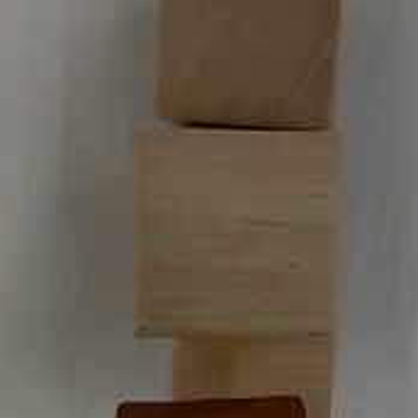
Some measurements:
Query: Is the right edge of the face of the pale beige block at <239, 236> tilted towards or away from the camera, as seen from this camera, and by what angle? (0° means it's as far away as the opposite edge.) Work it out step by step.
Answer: Normal (right, down, forward): x=0.01, y=0.07, z=-1.00
Result: 2° away
